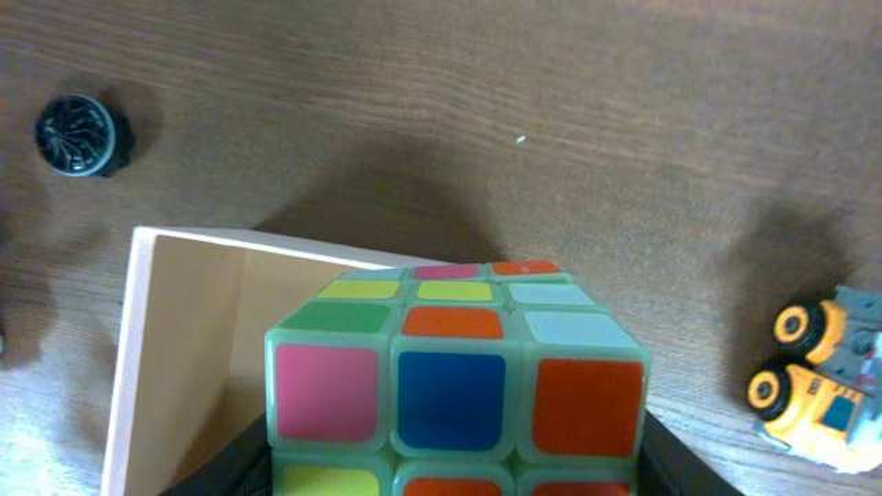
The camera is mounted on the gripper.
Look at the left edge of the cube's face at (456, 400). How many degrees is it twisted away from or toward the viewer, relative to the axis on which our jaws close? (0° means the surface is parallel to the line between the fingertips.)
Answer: 3° away
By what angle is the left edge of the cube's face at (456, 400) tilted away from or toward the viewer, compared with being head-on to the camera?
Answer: 1° away
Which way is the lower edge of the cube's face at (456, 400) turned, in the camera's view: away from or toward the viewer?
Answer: Away
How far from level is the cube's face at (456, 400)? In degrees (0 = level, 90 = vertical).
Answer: 6°
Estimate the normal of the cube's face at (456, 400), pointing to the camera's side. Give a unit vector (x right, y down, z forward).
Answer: [-0.05, 0.13, -0.99]
